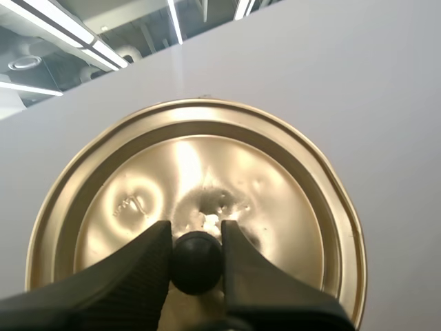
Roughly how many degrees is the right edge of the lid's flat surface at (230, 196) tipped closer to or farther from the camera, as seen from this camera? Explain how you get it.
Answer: Normal (right, down, forward): [0.02, -0.19, -0.98]
Result: 3° farther
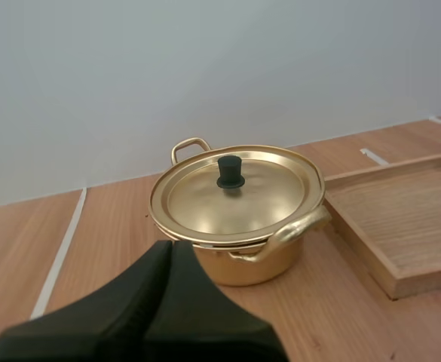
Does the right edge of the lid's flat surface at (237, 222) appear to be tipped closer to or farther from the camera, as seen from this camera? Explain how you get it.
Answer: Normal (right, down, forward): [-0.16, -0.84, -0.51]
Result: Closer
